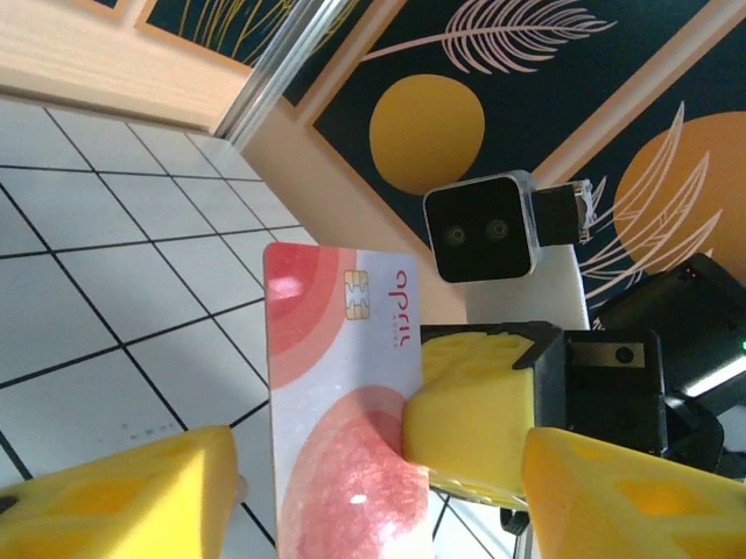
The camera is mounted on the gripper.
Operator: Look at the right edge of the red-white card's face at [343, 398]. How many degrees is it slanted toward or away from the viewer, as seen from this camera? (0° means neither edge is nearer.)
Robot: 43 degrees away from the viewer
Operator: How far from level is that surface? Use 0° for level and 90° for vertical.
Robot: 39 degrees
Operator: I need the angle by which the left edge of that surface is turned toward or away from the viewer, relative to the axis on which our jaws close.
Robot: 46 degrees toward the viewer
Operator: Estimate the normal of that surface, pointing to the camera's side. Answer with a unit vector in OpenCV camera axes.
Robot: (0.72, -0.07, -0.69)
